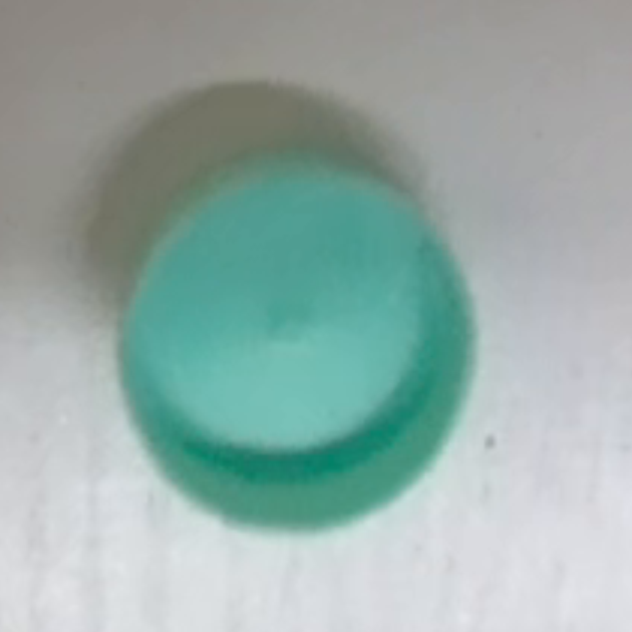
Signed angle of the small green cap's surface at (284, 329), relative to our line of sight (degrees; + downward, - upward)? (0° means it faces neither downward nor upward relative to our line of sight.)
20
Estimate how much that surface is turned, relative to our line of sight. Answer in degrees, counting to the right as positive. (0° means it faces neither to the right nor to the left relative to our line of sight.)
4
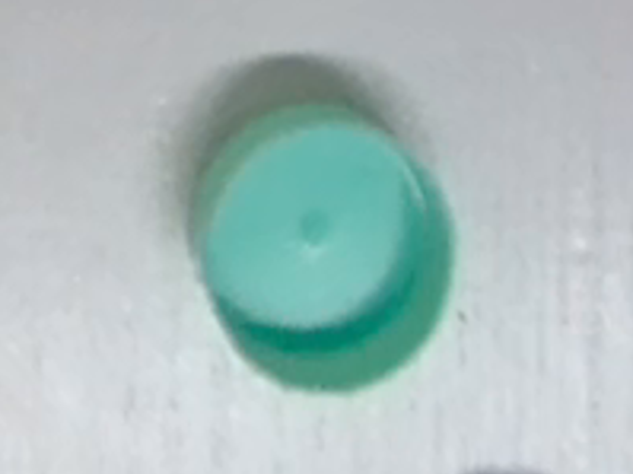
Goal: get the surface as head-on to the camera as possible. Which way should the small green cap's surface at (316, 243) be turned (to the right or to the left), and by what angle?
Turn it left by 14 deg.
